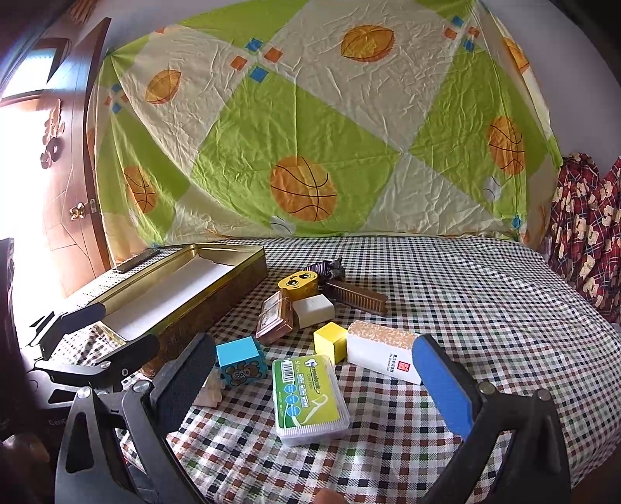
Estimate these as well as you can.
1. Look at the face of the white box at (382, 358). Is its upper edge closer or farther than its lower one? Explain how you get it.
Normal (right, down, forward): (-0.55, 0.34, -0.76)
Result: closer
